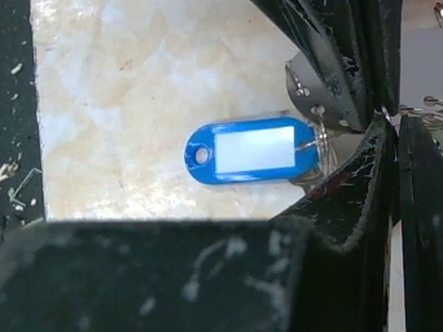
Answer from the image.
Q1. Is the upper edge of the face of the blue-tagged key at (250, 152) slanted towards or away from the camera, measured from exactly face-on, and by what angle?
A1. Away by 3°.

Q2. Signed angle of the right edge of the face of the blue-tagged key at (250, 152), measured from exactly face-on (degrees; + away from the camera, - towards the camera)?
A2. -13

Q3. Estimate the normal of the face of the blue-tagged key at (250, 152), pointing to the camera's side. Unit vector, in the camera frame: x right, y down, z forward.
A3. x=-0.27, y=-0.04, z=-0.96

